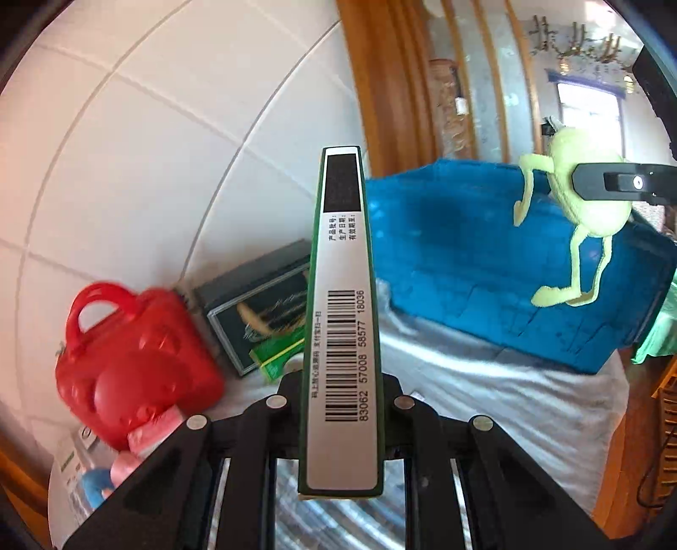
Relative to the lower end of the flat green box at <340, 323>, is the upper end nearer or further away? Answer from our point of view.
Further away.
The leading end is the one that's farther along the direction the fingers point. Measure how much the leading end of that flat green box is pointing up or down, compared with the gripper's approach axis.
44° up.
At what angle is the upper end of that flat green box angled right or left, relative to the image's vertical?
1° left.
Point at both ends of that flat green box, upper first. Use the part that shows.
<336, 146> and <343, 498>
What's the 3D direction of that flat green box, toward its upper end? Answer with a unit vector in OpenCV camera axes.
x=-0.02, y=-0.83, z=0.55
